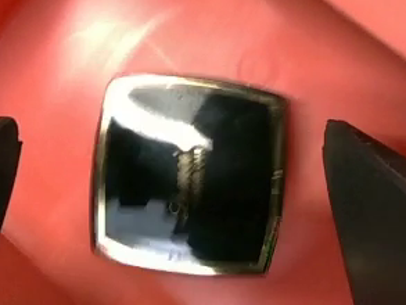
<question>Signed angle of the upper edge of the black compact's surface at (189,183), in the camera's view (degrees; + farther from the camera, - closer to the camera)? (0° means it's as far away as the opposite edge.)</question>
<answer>-9</answer>
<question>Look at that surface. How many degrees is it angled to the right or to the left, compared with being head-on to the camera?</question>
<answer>To the left by 6°</answer>
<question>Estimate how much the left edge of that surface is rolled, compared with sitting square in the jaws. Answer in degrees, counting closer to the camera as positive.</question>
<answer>-5</answer>
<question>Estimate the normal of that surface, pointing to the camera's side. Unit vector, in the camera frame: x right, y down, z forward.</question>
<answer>(-0.08, 0.10, -0.99)</answer>
